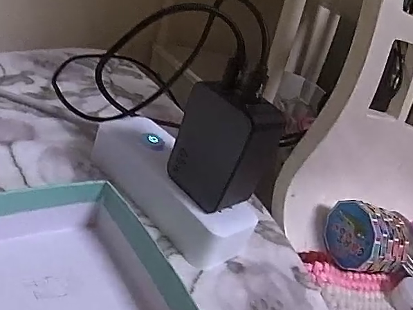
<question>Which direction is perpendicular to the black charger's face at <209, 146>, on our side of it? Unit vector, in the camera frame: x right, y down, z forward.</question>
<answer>[-0.59, 0.18, -0.79]</answer>
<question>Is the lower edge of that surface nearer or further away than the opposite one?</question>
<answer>further away</answer>
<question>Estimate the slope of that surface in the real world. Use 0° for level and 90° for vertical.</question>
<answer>90 degrees</answer>
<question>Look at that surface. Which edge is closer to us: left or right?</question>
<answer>right</answer>
